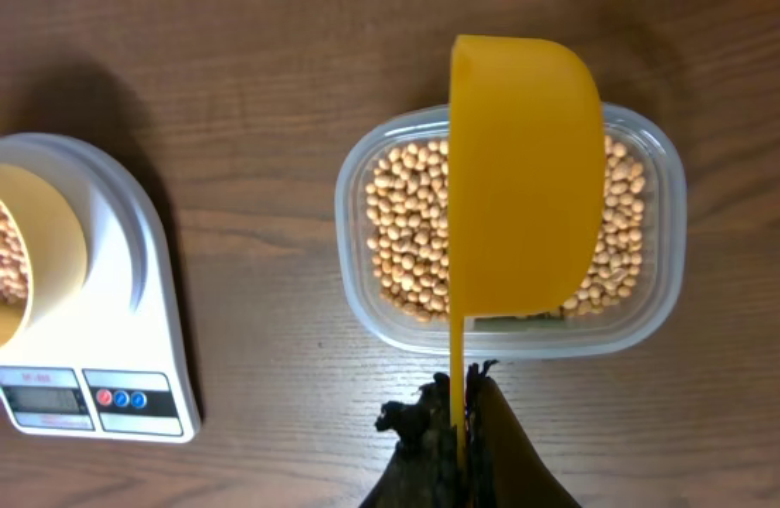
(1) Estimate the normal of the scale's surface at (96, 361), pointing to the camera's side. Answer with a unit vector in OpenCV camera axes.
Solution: x=-0.24, y=0.34, z=-0.91
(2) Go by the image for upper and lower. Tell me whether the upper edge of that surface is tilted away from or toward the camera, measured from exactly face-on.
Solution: Toward.
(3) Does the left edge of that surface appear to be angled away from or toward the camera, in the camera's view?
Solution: Away.
